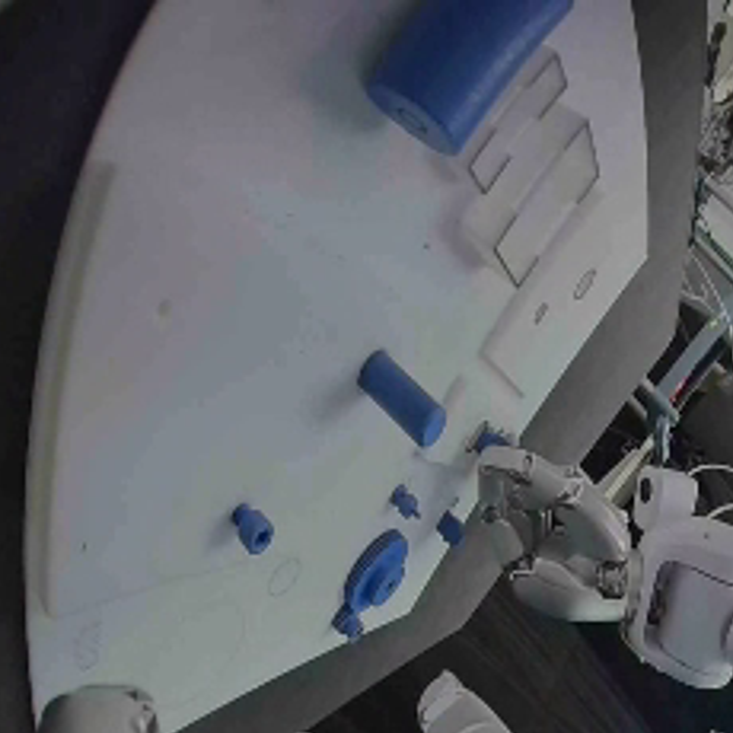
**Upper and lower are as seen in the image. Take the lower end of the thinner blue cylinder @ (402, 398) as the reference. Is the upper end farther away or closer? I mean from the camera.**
Farther away

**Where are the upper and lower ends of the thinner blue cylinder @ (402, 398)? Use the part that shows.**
(365, 362) and (437, 436)

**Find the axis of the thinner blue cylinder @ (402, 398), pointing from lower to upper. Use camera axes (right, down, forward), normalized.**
(-0.63, -0.52, 0.57)

